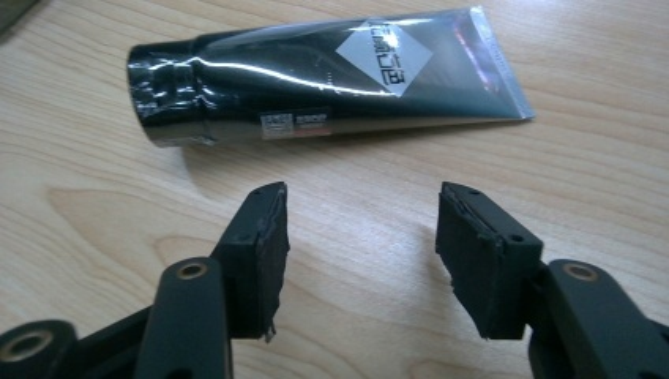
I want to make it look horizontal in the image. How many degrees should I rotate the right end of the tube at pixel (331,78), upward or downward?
Turn it downward by 7°.
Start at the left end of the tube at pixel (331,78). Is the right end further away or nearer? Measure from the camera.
Further away.
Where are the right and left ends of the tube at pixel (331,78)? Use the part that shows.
(537,54) and (133,103)
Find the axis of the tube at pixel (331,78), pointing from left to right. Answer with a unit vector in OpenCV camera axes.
[0.97, -0.18, 0.19]
